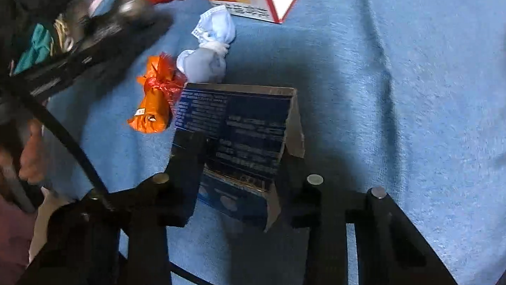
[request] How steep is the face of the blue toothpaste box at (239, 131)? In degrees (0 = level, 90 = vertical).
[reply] 12°.
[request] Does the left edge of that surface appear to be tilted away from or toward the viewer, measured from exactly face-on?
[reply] Away.
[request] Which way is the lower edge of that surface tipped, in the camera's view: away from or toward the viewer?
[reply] Toward.
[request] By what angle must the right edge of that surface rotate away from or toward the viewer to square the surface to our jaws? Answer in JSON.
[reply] {"turn": "away", "degrees": 34}
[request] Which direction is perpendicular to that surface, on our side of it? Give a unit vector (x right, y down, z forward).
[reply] x=-0.49, y=-0.10, z=-0.87
